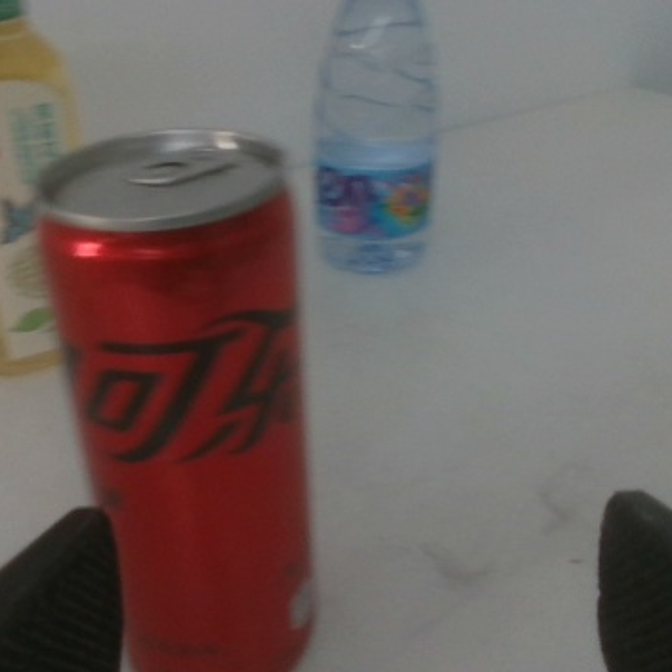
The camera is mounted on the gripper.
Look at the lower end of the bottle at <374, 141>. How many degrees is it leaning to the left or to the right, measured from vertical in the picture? 1 degree right
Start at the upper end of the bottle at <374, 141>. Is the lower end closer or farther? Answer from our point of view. farther
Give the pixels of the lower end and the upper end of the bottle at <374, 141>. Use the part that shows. <377, 272> and <371, 0>
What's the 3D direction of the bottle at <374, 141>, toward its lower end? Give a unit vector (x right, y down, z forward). [0.04, 0.91, 0.41]
